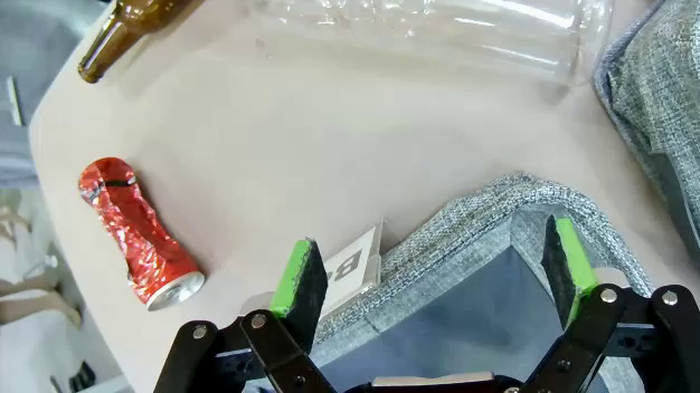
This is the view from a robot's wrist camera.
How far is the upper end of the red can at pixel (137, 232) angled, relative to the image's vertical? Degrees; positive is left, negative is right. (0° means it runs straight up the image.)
29
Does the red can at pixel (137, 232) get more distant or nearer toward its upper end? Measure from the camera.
more distant
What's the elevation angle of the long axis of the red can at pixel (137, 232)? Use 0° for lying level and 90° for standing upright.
3°
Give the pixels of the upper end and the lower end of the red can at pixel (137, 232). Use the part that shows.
(100, 158) and (179, 302)
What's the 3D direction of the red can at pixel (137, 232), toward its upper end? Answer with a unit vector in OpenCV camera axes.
x=-0.64, y=-0.75, z=0.20
